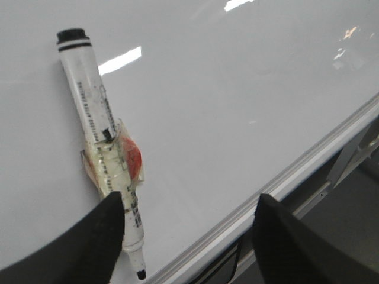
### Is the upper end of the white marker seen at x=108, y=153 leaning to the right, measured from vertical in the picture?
no

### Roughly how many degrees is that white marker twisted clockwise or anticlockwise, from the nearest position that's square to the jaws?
anticlockwise by 17°

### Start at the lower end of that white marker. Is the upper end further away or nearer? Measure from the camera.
nearer

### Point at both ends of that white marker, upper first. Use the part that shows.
x=65, y=30 and x=149, y=276

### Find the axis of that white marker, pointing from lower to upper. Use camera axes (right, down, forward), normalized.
(-0.25, -0.93, -0.25)

